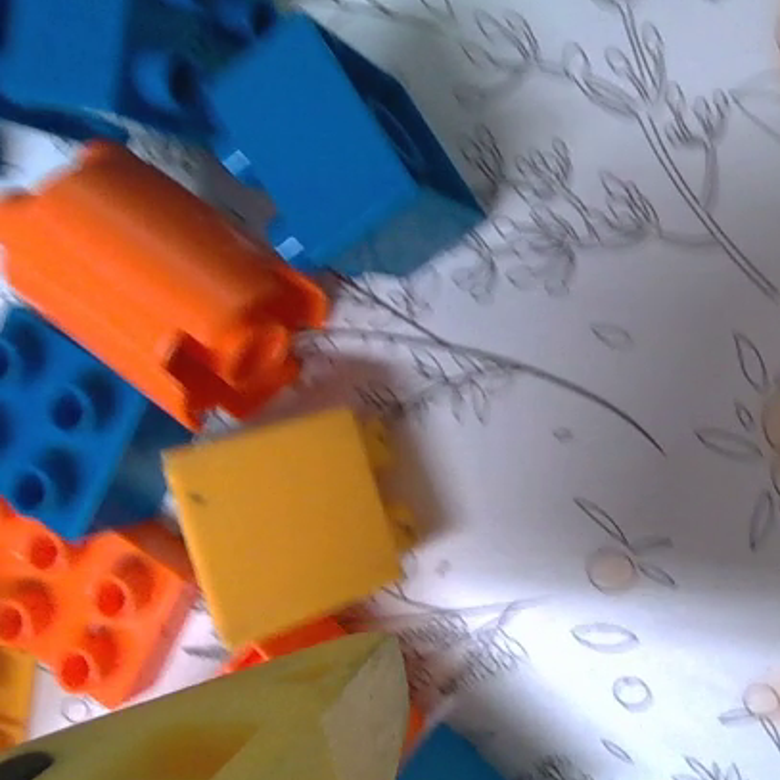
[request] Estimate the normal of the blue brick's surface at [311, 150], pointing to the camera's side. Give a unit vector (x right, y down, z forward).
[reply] [-0.43, 0.14, -0.89]
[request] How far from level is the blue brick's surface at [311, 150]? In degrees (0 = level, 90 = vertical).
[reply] 4°.
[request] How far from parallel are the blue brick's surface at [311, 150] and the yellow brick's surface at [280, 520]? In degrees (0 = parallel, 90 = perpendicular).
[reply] 42°.
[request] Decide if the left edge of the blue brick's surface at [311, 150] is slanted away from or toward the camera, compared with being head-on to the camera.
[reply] Away.
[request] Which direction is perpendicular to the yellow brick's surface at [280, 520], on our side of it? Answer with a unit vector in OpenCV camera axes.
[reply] [0.23, -0.14, -0.96]
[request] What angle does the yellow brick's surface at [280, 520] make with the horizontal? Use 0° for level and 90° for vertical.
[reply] 41°.
